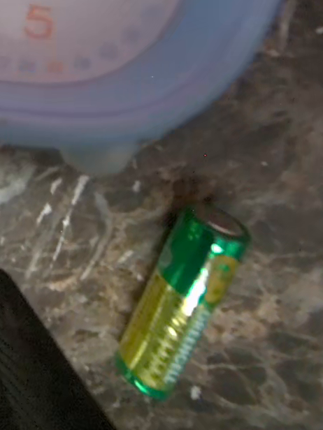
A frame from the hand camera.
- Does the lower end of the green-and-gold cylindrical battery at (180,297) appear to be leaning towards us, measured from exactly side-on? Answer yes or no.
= no
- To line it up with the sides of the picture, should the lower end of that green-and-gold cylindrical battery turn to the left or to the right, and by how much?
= turn it 26 deg right
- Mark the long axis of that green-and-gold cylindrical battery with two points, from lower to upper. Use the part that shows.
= (136,387) and (222,211)
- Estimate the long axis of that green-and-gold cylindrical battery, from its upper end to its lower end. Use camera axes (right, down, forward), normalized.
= (-0.40, 0.81, 0.44)
